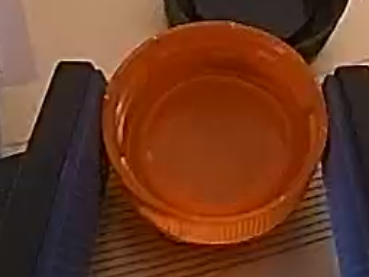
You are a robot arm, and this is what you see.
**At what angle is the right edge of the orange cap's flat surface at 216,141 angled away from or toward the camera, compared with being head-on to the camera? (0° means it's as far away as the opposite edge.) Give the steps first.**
Normal (right, down, forward): x=0.07, y=0.03, z=-1.00
Result: 6 degrees away.

